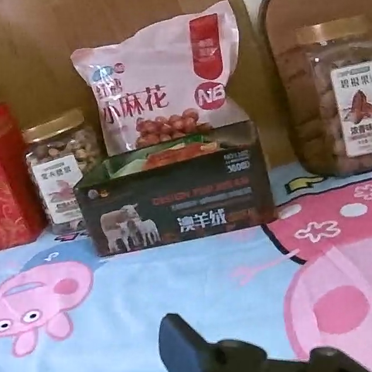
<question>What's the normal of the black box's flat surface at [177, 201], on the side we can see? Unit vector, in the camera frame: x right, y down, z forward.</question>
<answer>(-0.11, 0.32, -0.94)</answer>
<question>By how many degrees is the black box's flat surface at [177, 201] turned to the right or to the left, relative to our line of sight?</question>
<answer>8° to the left</answer>
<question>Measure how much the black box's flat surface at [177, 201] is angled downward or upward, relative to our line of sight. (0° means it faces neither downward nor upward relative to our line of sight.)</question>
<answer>21° downward</answer>
